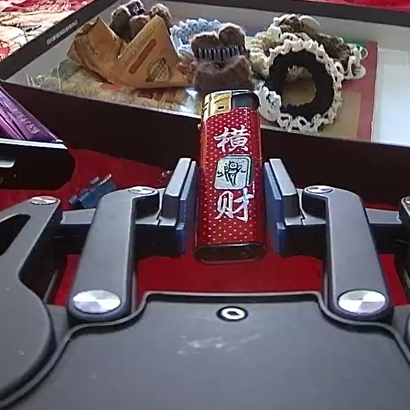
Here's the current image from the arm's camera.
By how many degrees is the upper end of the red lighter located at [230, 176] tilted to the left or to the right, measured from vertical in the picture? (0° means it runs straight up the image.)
1 deg to the right
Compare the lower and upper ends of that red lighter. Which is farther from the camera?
the upper end
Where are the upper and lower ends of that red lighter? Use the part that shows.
[231, 90] and [229, 262]
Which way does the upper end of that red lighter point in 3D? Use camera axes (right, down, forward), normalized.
[0.05, -0.81, 0.58]
